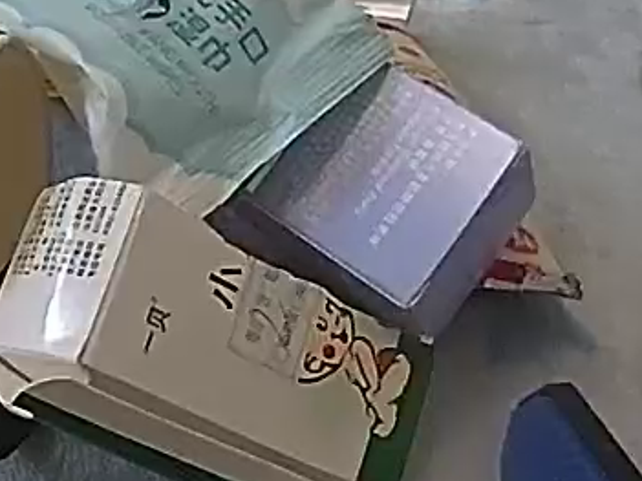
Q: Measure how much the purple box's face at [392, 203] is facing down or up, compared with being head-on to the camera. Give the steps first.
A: Normal (right, down, forward): x=-0.21, y=-0.33, z=-0.92
Result: 22 degrees up
